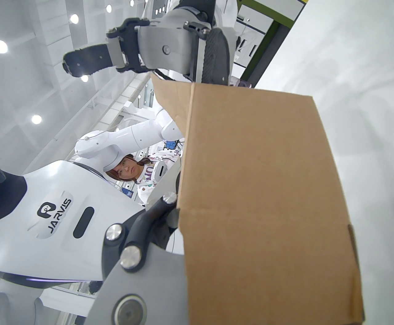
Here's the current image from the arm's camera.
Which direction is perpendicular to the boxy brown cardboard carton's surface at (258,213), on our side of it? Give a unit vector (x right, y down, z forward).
x=0.07, y=-0.40, z=-0.91

